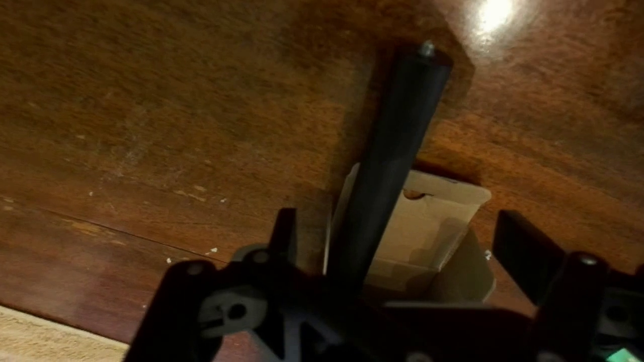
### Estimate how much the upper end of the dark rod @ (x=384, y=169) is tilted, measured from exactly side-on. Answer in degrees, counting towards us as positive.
34

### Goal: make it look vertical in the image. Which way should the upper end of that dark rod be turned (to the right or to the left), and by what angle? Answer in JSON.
{"turn": "left", "degrees": 21}

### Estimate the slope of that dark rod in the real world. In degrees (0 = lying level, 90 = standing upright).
3°

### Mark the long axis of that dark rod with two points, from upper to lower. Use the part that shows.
(x=433, y=43) and (x=339, y=287)

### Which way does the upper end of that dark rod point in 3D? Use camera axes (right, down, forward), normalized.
x=0.22, y=-0.79, z=-0.57

